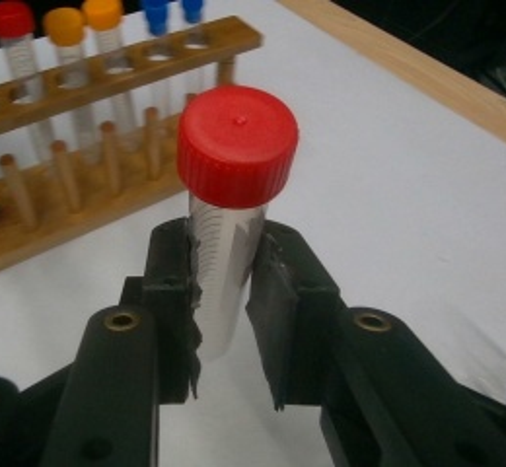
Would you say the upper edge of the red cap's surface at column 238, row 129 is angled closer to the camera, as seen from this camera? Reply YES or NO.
NO
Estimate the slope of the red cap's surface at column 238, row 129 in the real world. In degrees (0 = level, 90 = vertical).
7°
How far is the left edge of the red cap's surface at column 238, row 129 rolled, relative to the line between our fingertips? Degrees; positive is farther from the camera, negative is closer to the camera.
1
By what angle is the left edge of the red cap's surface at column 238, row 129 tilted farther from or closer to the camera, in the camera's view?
Closer by 7°
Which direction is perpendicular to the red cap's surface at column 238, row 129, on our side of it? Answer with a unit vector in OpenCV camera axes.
x=0.13, y=-0.51, z=-0.85
